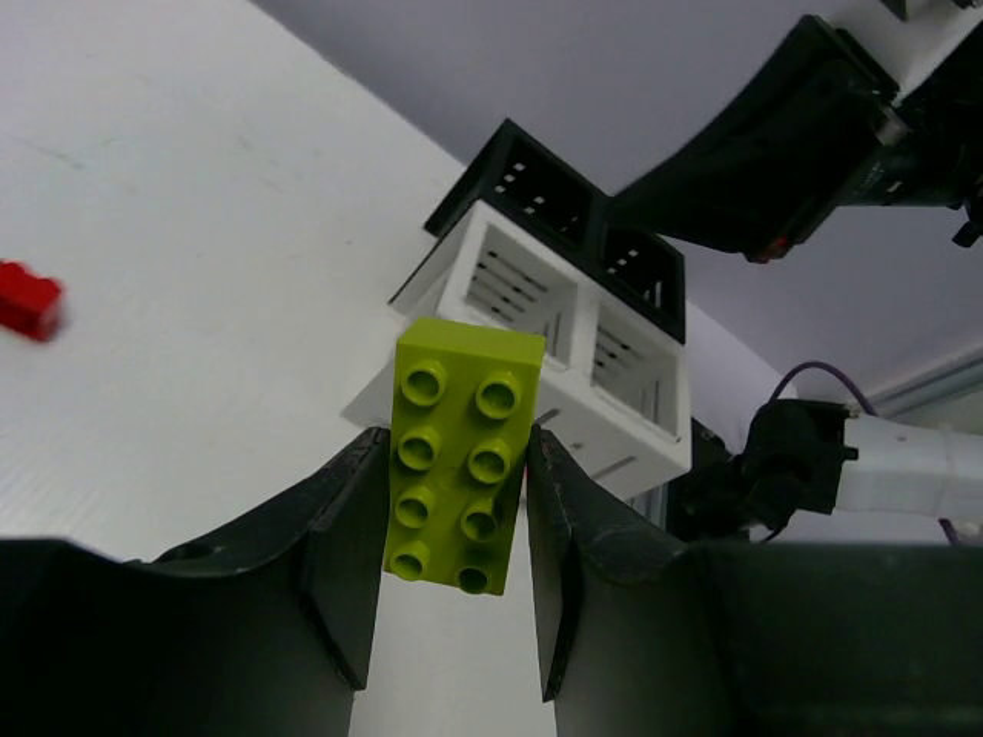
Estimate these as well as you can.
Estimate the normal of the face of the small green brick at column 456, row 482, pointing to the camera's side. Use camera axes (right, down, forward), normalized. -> (-0.09, 0.32, -0.95)
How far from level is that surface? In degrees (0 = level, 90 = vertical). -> 63°
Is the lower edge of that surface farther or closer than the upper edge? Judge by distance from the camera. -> farther
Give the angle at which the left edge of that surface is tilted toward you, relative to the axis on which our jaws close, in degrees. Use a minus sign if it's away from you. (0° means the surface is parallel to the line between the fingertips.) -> -5
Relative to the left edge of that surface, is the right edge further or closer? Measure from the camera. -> closer
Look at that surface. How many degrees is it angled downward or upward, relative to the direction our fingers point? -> upward by 32°
